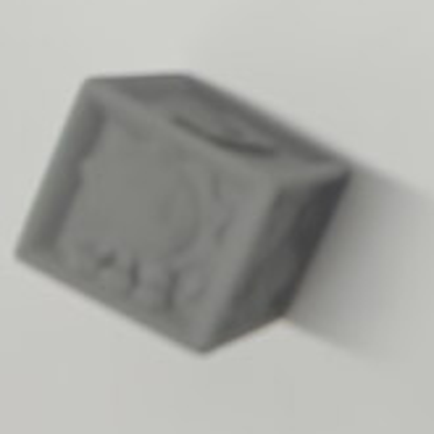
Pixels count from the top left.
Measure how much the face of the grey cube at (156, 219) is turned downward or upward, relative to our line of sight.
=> downward by 9°
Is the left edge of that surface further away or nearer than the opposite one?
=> further away
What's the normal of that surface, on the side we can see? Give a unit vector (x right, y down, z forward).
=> (-0.41, 0.13, -0.90)
